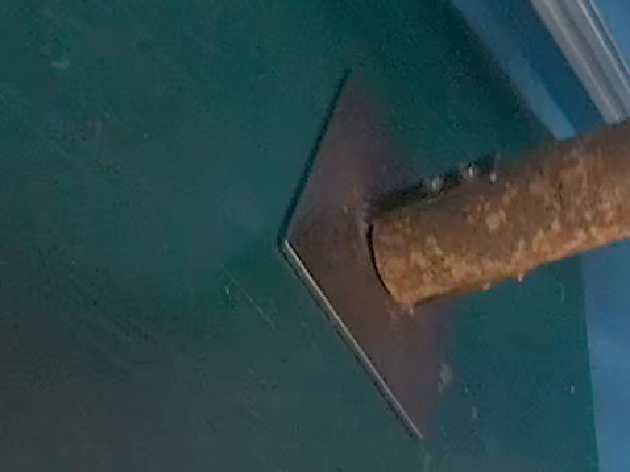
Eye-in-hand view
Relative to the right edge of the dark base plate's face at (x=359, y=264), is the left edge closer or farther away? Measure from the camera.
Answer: Closer.
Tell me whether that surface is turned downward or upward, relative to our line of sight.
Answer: Upward.
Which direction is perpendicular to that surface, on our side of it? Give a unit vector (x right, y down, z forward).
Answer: (0.81, -0.22, -0.55)
